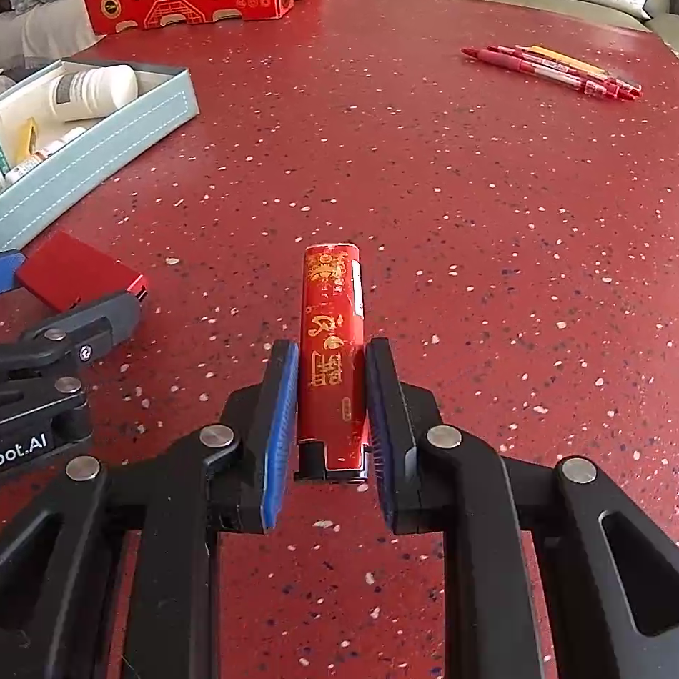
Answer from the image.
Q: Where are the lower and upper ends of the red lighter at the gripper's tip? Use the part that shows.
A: (332, 482) and (329, 243)
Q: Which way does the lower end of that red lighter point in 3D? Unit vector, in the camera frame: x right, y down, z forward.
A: [0.02, 0.87, -0.49]
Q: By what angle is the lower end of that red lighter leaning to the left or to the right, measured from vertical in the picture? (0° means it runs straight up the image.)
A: 1 degree right
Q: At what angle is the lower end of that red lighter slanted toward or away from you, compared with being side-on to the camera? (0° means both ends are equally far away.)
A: 28 degrees toward
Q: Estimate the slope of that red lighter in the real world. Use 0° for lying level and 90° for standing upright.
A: 3 degrees
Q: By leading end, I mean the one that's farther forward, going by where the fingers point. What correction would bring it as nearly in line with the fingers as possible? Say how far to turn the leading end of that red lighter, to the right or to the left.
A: Turn it 1 degree right
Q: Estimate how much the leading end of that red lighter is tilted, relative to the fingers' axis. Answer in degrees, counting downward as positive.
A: -33
